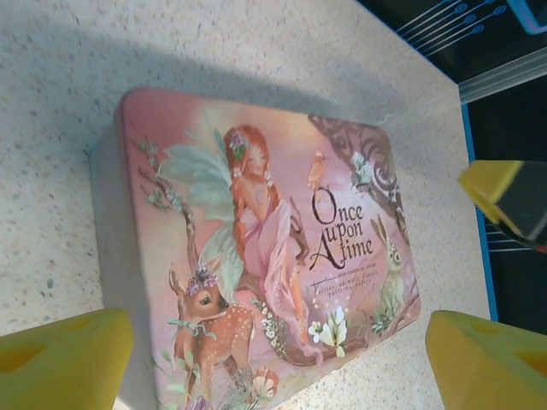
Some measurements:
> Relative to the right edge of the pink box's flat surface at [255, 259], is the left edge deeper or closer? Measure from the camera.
Closer.
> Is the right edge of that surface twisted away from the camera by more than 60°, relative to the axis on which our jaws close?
Nope.
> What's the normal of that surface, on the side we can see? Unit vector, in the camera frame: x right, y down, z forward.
x=0.64, y=-0.16, z=-0.75
